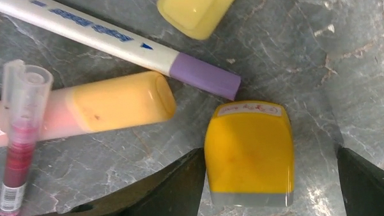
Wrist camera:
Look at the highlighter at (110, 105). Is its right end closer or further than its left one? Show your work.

Ends: right (173, 93); left (32, 120)
Axis, left to right (right, down, forward): x=0.90, y=-0.18, z=-0.40
Result: Closer.

